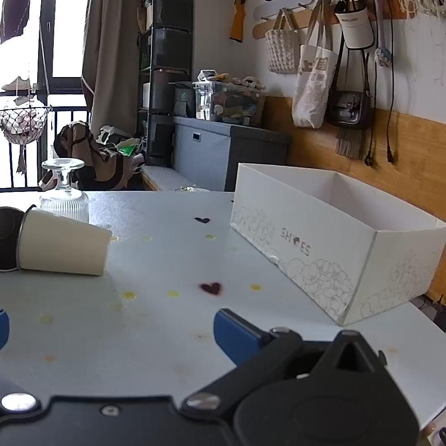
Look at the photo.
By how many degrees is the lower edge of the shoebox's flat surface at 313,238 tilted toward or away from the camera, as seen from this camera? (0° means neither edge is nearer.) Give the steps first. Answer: Normal (right, down, forward): (-0.89, 0.07, -0.45)
Result: Away from the camera by 7 degrees
